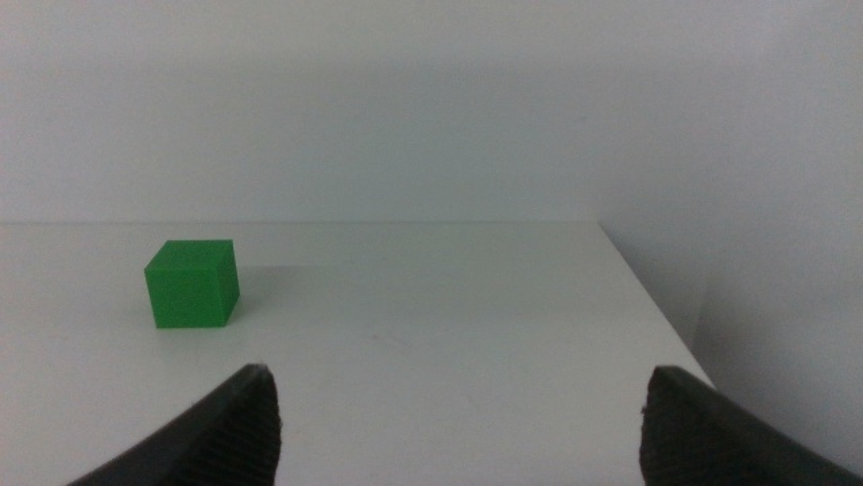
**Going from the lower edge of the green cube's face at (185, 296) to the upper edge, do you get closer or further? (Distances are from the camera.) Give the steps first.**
Normal (right, down, forward): [0.08, 0.45, -0.89]
Result: closer

